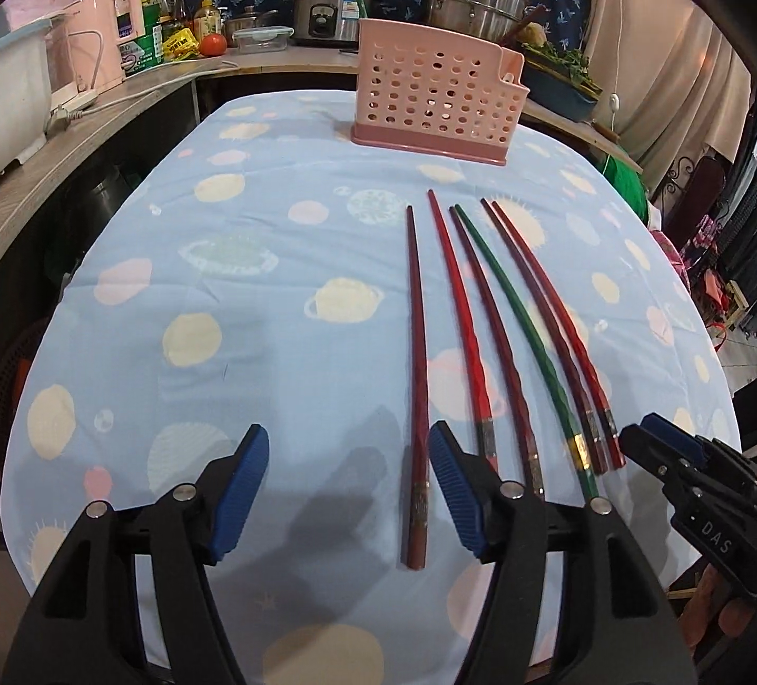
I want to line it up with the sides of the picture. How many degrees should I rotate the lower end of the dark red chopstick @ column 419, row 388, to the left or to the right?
Turn it to the left by 1°.
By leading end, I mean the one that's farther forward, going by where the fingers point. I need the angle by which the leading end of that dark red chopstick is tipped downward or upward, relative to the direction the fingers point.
Upward by 43°.
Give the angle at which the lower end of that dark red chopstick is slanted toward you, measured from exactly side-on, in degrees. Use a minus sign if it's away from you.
34
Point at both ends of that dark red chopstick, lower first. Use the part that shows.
column 415, row 569 and column 408, row 205
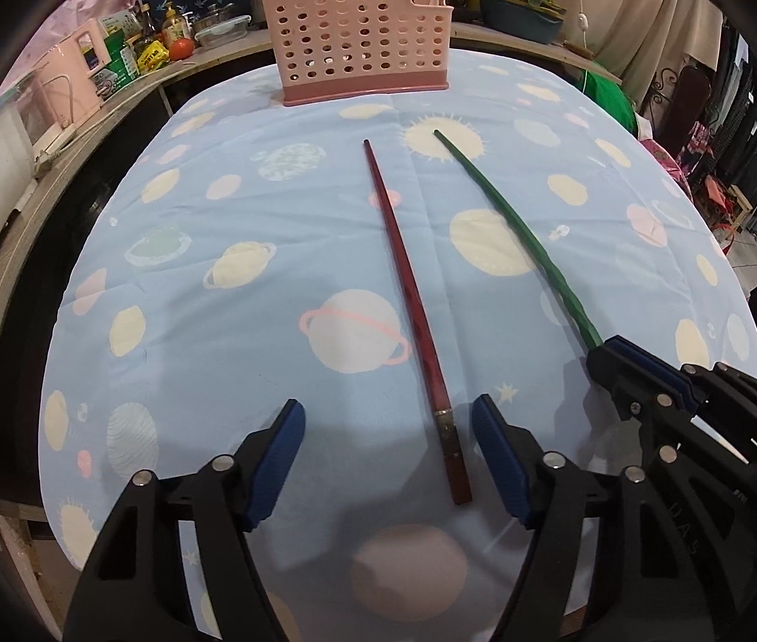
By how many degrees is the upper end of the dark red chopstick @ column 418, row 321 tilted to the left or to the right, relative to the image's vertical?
To the left by 15°.
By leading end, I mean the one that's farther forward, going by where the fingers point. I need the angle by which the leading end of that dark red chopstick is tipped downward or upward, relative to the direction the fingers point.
Upward by 48°.
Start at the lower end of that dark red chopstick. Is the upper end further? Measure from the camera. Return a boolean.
True
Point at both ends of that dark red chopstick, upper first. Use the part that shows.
column 365, row 140 and column 464, row 503
